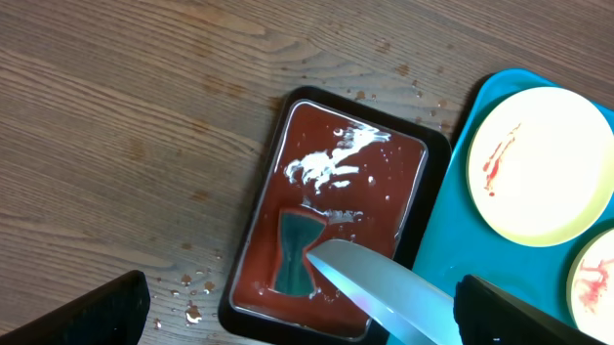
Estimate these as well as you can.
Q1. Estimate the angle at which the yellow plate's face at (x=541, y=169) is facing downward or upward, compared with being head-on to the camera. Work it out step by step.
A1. Normal (right, down, forward): [0.09, 0.05, -0.99]
Result: 4° down

